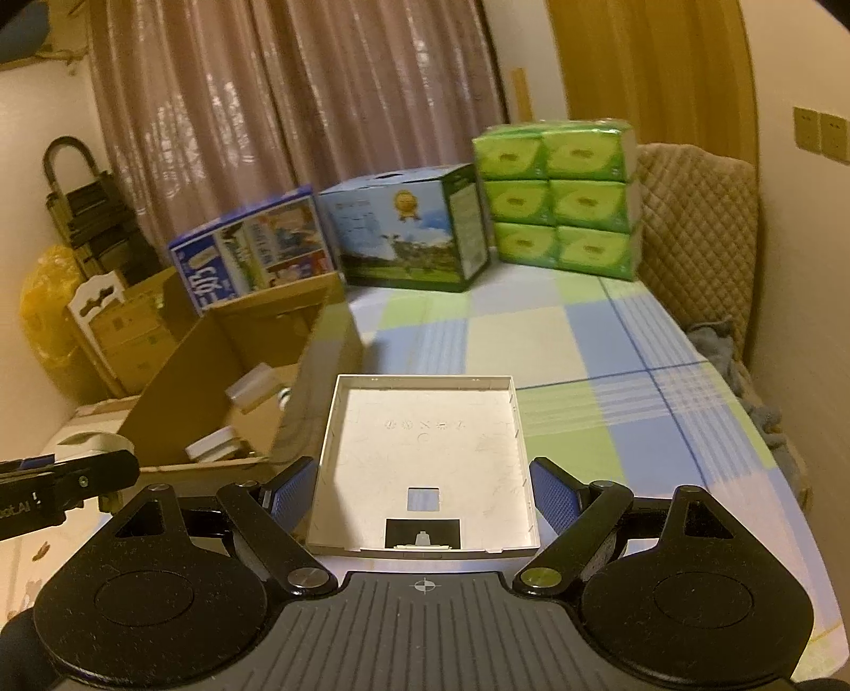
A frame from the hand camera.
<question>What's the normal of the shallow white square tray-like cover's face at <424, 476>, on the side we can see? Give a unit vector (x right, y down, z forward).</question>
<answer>x=-0.01, y=-0.78, z=-0.63</answer>
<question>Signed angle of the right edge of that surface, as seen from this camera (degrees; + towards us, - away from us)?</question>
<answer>1</answer>
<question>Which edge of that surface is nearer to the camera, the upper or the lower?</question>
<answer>Lower.</answer>
